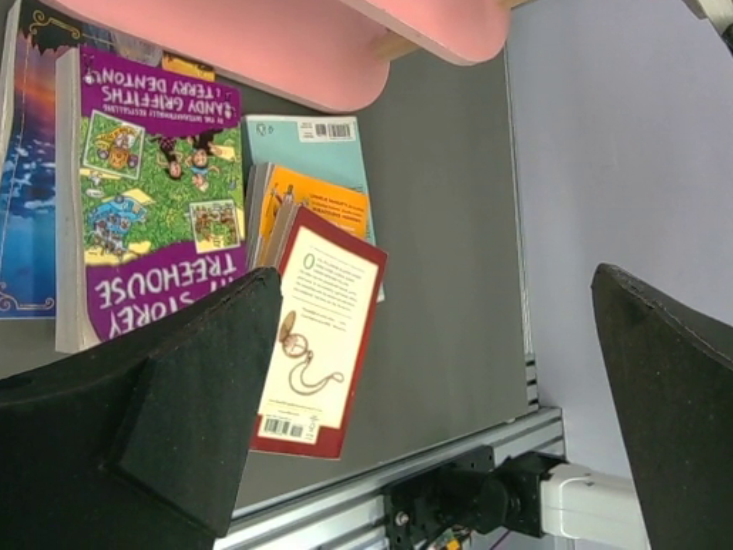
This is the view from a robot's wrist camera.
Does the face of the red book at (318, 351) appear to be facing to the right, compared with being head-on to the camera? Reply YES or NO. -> YES
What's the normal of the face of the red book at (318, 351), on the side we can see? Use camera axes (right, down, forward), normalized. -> [0.71, 0.02, -0.71]
